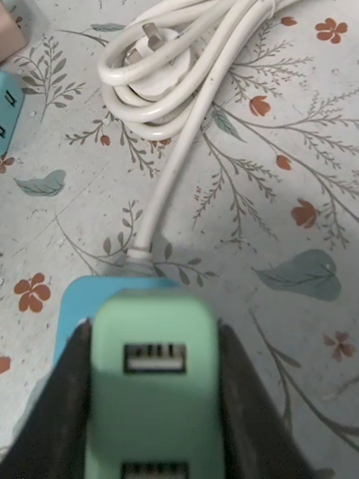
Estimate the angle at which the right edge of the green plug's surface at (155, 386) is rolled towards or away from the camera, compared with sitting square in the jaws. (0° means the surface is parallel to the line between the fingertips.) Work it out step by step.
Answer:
Normal (right, down, forward): (0.04, -0.07, -1.00)
Line between the fingertips: (1.00, -0.01, 0.07)
Result: 1 degree towards
